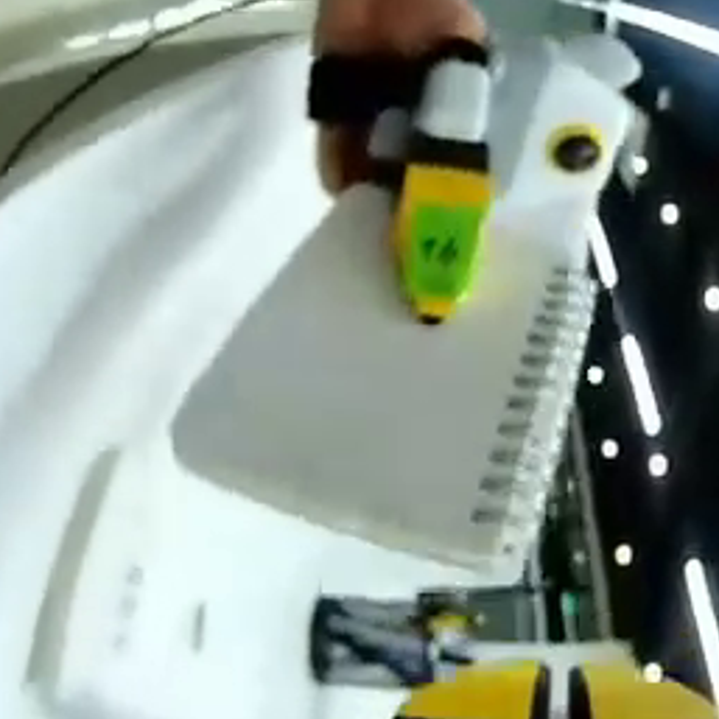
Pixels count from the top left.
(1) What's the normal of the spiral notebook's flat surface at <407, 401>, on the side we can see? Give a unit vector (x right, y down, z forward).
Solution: x=0.02, y=-0.68, z=-0.73
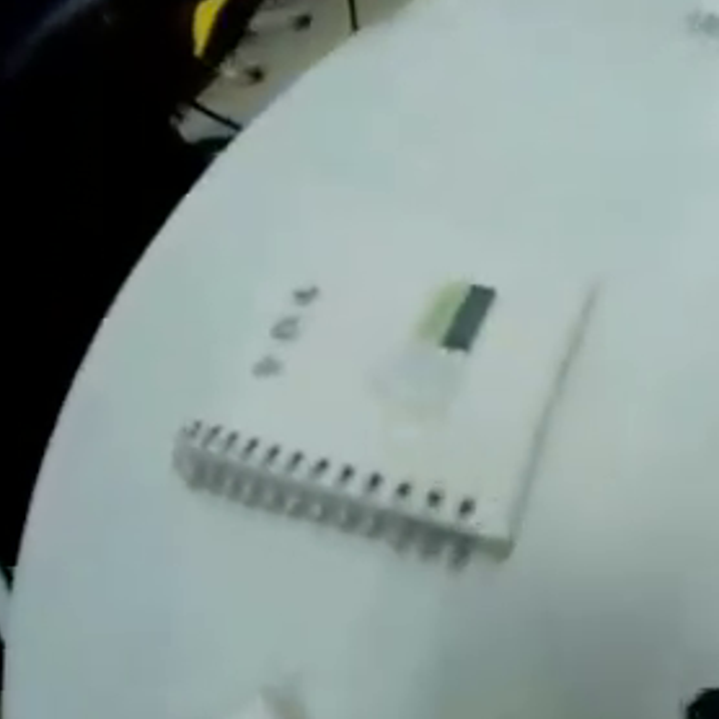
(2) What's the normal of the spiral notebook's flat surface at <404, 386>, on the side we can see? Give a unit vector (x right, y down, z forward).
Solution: x=-0.35, y=-0.46, z=-0.81
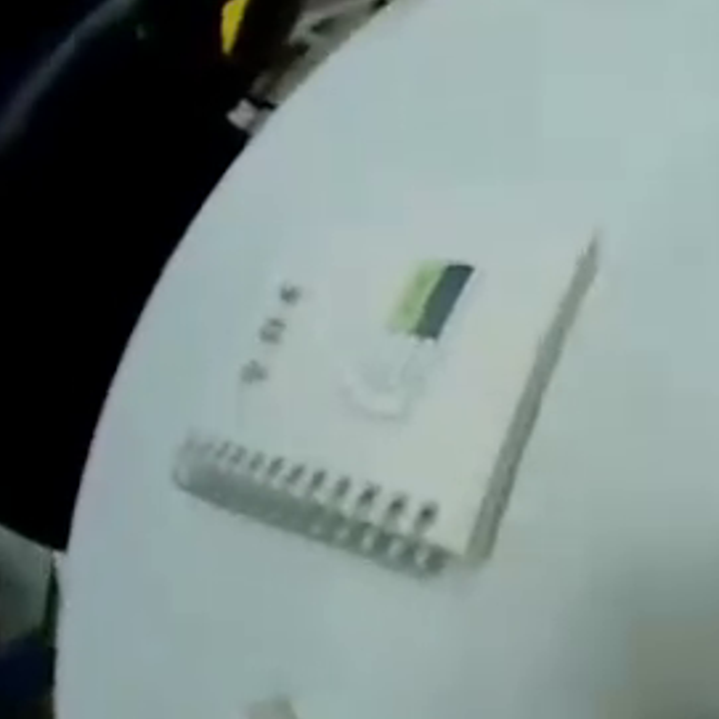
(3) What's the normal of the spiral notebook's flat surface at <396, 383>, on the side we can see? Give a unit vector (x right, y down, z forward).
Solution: x=-0.54, y=-0.40, z=-0.74
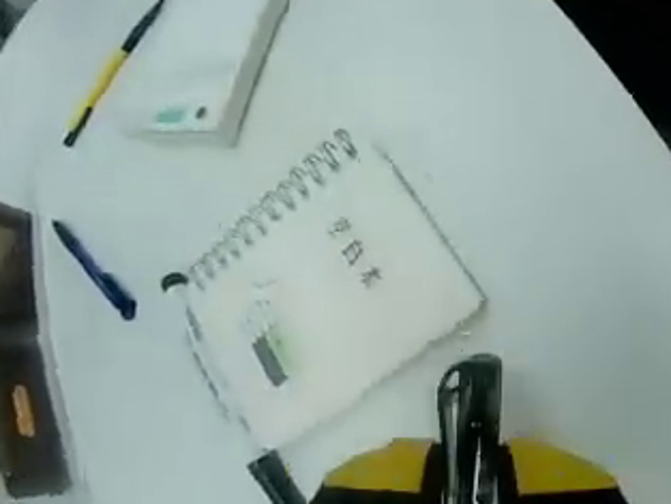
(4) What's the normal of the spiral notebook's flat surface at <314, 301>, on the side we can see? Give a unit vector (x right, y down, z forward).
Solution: x=-0.45, y=-0.14, z=-0.88
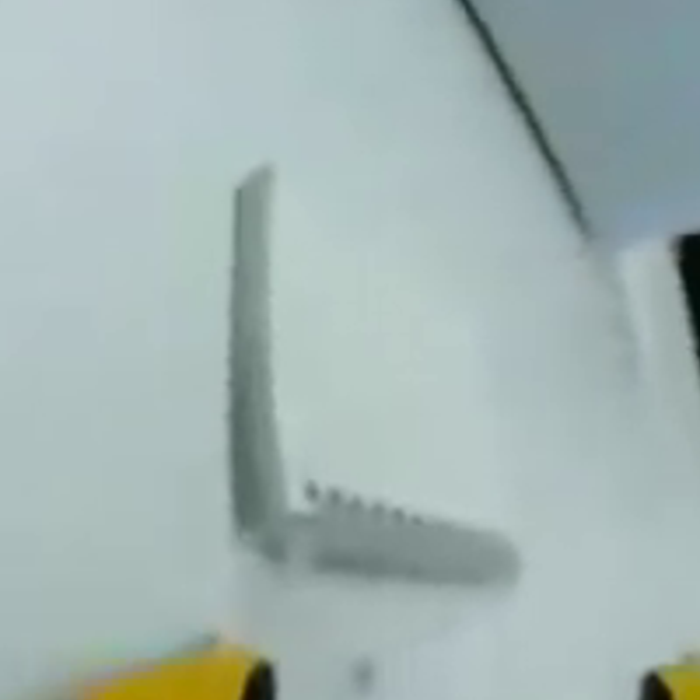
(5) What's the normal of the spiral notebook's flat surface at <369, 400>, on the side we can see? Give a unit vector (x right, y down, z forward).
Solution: x=0.82, y=-0.32, z=-0.47
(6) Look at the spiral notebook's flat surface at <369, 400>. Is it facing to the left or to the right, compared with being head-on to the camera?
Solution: Right.
